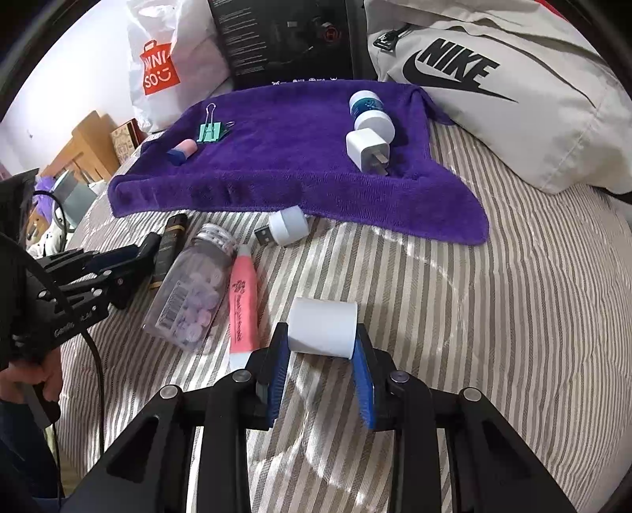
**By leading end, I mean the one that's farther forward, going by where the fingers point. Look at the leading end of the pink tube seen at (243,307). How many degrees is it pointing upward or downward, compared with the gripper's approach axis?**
43° up

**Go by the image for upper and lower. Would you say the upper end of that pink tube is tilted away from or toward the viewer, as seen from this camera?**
away

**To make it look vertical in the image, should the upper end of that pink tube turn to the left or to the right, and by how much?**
0°

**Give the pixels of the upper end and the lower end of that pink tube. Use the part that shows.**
(245,244) and (245,370)

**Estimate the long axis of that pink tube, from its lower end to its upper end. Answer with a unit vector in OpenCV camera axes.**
[-0.13, -0.81, 0.57]

